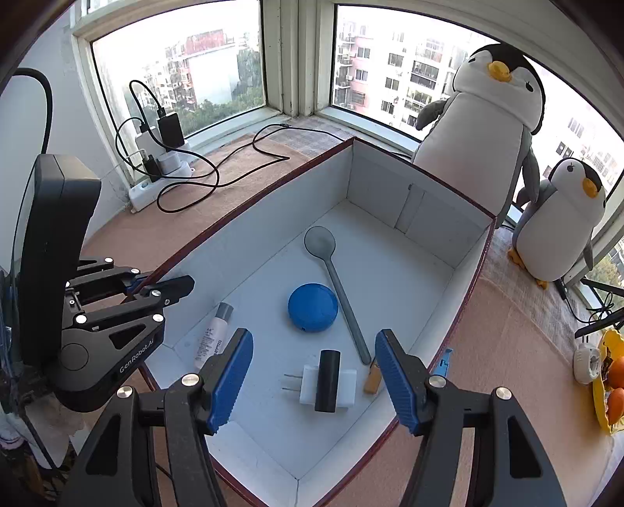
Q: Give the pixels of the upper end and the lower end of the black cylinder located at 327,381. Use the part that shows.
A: 330,349 and 324,412
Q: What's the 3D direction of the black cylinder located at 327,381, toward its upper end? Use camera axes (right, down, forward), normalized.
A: (0.10, -0.87, 0.49)
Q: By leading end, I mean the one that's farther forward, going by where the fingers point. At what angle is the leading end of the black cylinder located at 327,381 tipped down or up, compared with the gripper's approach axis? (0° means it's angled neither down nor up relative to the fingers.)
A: 50 degrees up
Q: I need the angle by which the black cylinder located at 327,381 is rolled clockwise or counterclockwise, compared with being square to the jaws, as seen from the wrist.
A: 7 degrees clockwise
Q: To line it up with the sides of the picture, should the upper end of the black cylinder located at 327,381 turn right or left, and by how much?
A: Turn it 5 degrees left
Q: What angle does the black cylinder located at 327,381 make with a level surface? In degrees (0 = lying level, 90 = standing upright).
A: 7 degrees
